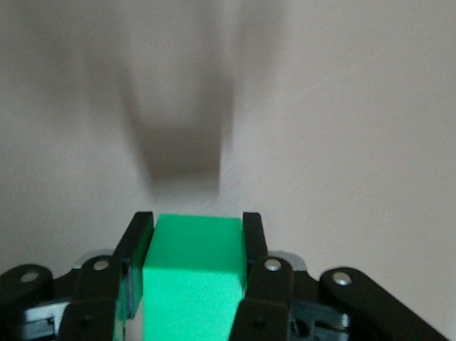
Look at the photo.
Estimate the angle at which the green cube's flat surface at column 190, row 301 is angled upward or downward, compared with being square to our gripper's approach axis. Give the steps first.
Normal (right, down, forward): x=0.02, y=0.36, z=-0.93
Fingers: x=-0.01, y=-0.25, z=0.97
Result: 6 degrees down
